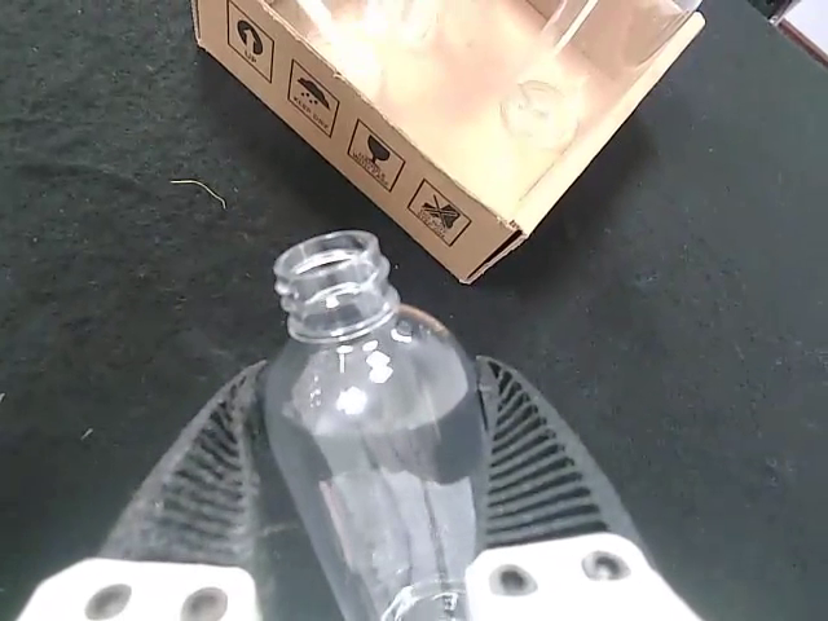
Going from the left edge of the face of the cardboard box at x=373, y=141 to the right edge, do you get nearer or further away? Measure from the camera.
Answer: nearer
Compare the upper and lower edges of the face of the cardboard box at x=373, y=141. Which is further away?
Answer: lower
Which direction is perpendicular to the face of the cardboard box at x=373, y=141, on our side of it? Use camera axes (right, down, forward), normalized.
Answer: x=-0.63, y=0.67, z=-0.41
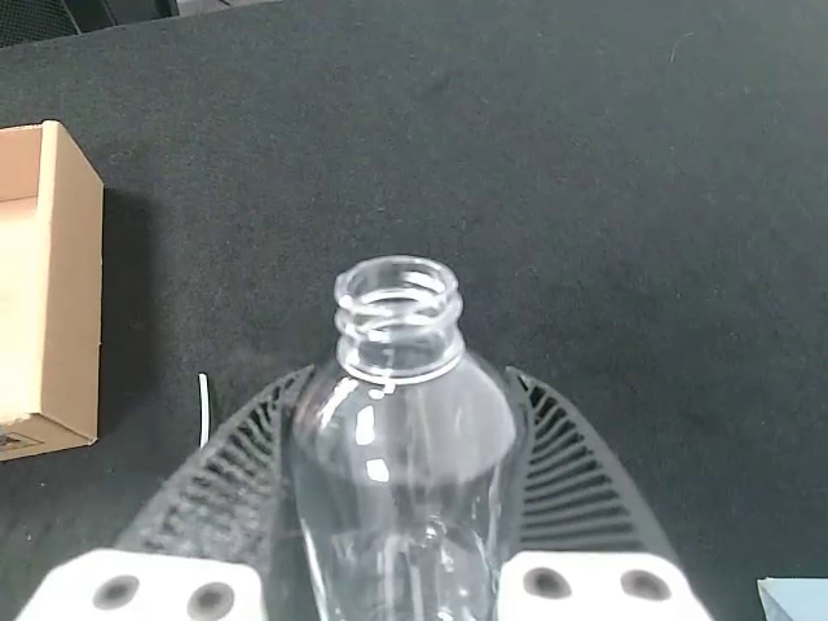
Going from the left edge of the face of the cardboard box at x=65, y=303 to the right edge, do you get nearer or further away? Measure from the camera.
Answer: further away
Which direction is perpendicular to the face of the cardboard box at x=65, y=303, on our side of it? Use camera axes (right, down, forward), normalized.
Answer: x=0.98, y=-0.19, z=0.08
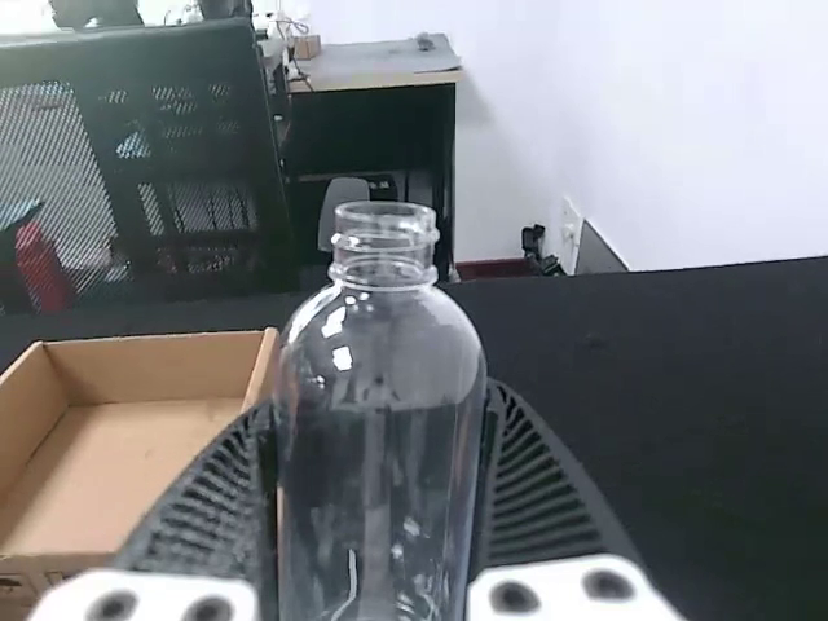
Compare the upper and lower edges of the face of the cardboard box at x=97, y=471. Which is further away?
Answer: upper
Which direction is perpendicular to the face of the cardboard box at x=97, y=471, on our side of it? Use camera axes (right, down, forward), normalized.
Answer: x=-0.05, y=-0.84, z=-0.55
